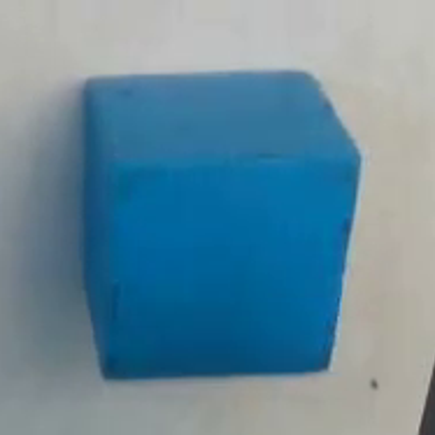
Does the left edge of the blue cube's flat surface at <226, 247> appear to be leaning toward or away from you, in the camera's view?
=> toward me
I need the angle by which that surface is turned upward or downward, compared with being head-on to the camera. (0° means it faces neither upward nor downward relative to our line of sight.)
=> downward by 26 degrees
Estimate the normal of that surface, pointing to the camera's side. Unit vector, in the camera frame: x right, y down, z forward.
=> x=0.15, y=0.42, z=-0.89
